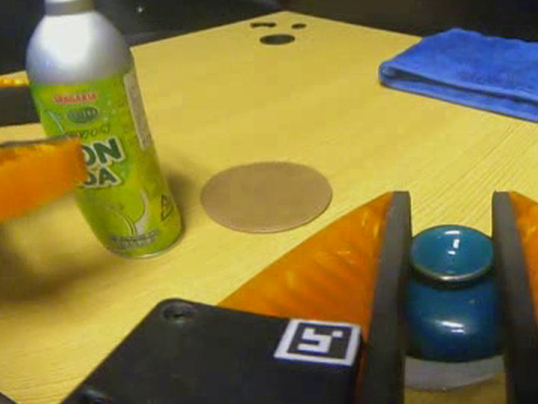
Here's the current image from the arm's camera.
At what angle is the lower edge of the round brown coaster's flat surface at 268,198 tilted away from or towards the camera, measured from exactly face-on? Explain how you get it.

Normal (right, down, forward): [-0.17, -0.79, -0.59]
Result: Towards by 54 degrees

